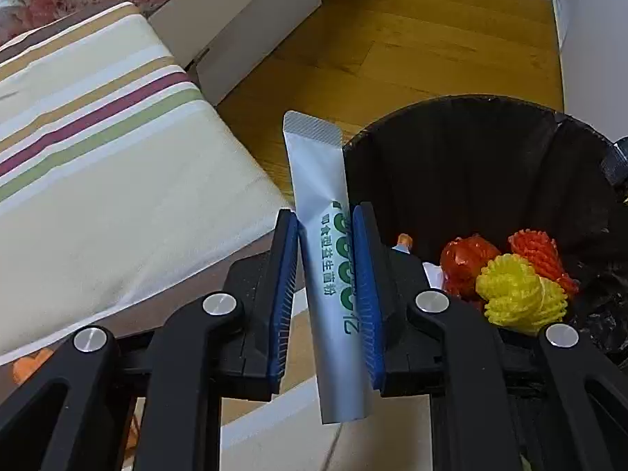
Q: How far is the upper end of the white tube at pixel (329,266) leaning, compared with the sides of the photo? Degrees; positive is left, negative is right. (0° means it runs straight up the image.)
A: 6
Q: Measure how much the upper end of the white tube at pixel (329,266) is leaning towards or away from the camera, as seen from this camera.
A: 22° away
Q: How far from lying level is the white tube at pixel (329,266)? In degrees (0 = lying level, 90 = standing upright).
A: 4°
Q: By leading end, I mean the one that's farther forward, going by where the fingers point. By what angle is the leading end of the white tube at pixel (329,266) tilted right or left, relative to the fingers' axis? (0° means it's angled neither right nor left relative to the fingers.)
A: 6° left
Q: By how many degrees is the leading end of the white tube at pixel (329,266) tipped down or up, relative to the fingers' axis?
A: 35° up
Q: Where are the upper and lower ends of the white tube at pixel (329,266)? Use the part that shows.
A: (312,109) and (347,421)
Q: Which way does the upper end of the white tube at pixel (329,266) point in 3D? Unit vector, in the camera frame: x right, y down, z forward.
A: x=-0.08, y=-0.92, z=0.39
